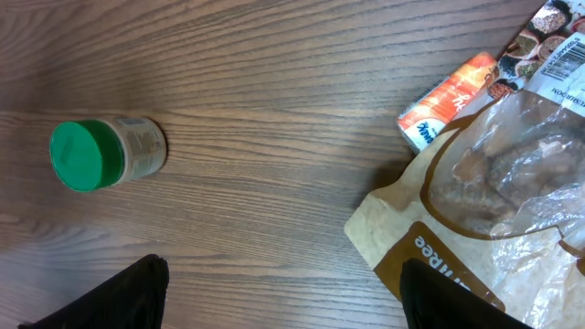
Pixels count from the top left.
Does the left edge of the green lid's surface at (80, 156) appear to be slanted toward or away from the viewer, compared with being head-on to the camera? away
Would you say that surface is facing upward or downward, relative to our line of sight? down
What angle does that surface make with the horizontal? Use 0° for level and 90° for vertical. 1°
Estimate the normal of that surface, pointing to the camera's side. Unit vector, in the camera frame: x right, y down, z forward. x=-0.30, y=0.19, z=-0.94
